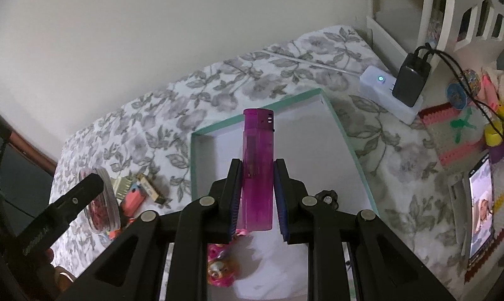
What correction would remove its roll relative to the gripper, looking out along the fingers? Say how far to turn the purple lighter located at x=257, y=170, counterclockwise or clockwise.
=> Turn it 3° CCW
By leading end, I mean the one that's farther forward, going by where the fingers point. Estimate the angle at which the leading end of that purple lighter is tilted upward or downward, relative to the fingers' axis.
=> 55° up
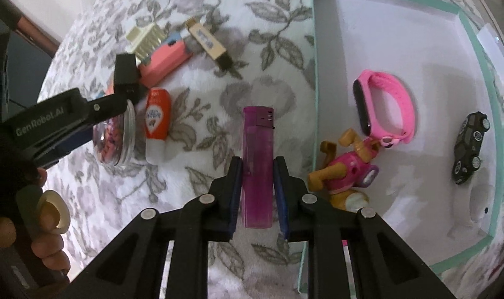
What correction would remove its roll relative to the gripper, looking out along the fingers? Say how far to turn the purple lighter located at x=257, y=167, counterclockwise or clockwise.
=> 0°
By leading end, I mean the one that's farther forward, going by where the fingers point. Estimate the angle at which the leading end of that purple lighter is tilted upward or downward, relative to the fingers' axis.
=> 65° up
